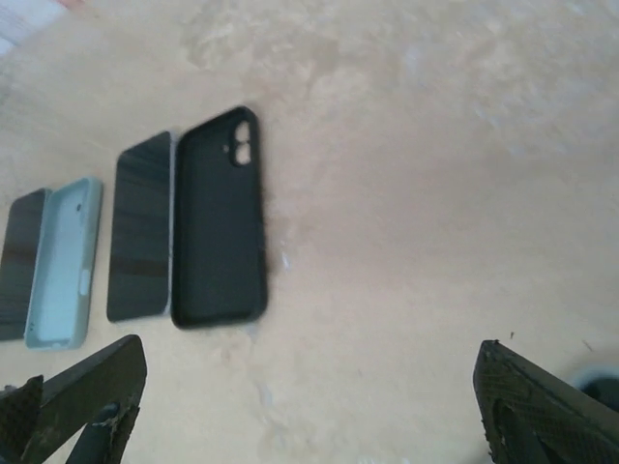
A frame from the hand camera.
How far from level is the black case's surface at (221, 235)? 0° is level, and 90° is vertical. 0 degrees.
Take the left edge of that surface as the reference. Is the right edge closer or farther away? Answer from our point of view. Closer.
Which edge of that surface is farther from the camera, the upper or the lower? The upper edge.
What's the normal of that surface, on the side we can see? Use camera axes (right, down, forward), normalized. [-0.47, -0.24, -0.85]
